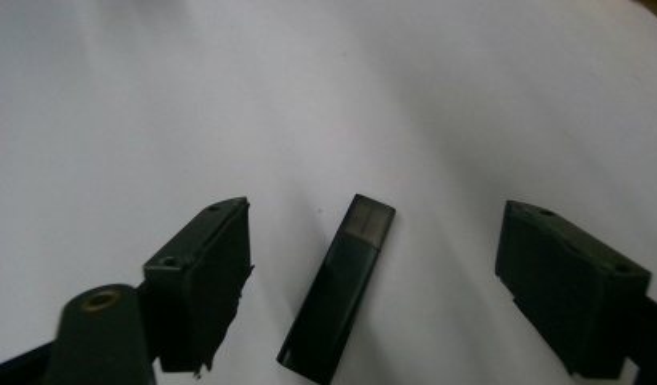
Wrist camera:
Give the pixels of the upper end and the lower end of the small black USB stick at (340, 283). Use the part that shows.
(372, 199) and (304, 376)
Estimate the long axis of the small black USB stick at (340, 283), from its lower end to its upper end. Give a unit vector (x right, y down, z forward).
[0.38, -0.88, 0.30]
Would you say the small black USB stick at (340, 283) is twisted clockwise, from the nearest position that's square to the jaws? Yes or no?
Yes.
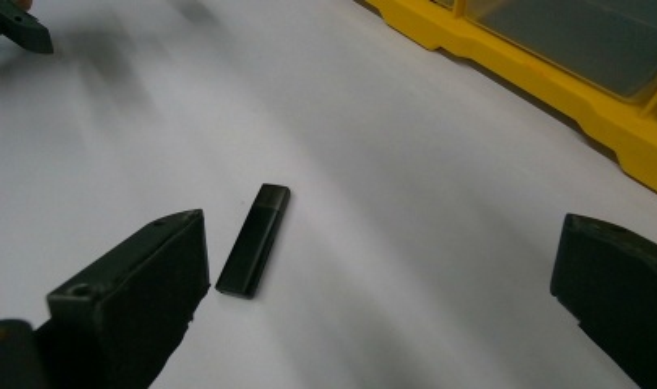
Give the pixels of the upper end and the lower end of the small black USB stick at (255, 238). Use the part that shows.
(279, 184) and (231, 296)
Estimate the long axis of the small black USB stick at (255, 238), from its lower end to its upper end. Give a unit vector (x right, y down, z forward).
[0.28, -0.82, 0.51]
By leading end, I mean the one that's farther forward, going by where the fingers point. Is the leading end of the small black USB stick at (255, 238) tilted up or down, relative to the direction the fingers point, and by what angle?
Up by 41 degrees.
